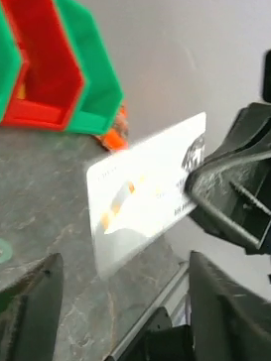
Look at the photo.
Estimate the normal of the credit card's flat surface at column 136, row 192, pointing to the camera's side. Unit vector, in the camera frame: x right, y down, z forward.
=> x=0.76, y=0.20, z=-0.62
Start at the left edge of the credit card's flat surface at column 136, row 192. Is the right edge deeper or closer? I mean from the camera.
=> deeper
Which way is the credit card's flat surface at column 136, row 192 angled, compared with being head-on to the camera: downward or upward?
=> down
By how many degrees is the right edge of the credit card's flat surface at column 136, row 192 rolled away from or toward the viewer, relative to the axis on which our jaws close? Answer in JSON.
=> {"direction": "away", "degrees": 48}
